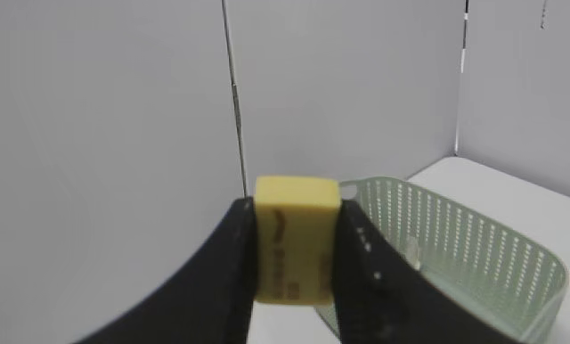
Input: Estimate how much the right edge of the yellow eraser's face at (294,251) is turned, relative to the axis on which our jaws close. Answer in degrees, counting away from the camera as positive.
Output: -1
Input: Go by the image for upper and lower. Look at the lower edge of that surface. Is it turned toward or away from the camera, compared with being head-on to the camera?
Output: away
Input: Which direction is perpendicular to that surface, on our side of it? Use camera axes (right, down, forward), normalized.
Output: [-0.02, 0.48, -0.88]
